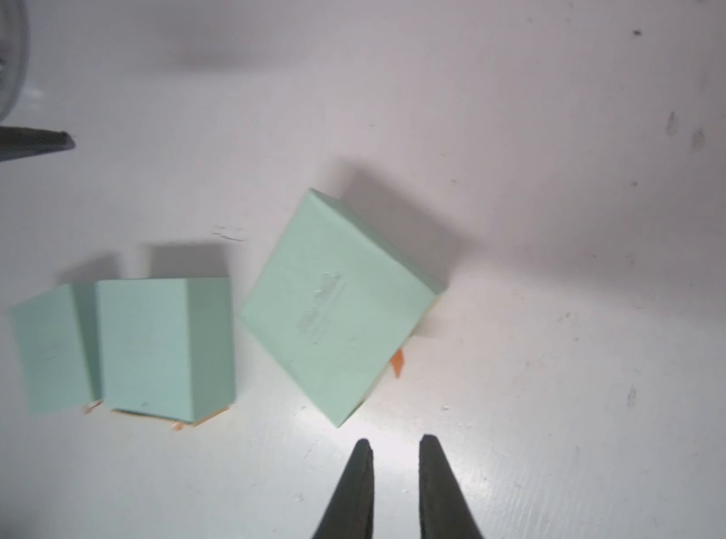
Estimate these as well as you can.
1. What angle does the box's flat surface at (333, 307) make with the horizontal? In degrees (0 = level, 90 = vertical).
1°
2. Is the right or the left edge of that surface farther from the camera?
left
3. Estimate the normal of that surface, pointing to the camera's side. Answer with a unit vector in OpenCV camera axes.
(-0.32, -0.01, -0.95)
